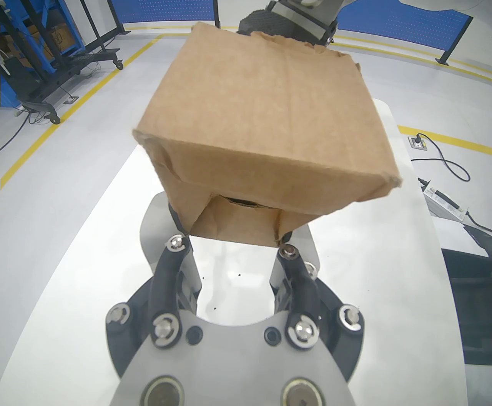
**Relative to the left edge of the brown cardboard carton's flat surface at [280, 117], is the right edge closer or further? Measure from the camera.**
Further

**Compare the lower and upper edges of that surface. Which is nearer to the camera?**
The lower edge

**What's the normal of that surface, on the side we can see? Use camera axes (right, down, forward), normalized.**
(0.14, -0.47, -0.87)

